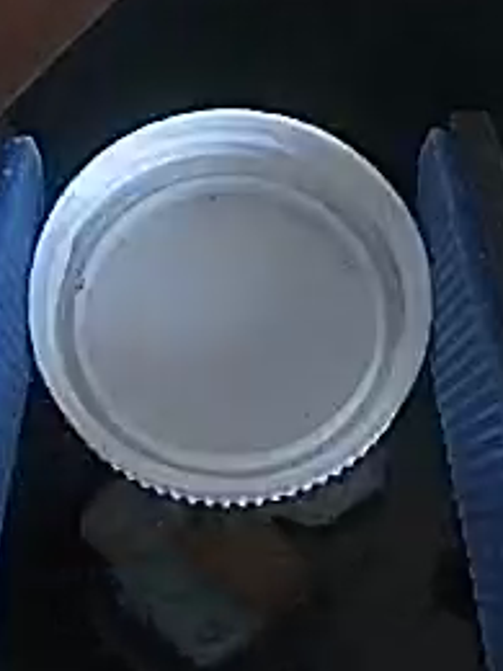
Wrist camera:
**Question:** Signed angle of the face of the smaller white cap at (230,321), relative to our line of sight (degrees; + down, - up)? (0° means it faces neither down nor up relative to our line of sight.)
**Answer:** -10

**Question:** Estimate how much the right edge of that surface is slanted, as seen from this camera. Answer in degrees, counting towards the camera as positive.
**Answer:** -3

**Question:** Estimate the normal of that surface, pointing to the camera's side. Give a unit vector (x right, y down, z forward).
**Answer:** (0.07, -0.17, -0.98)

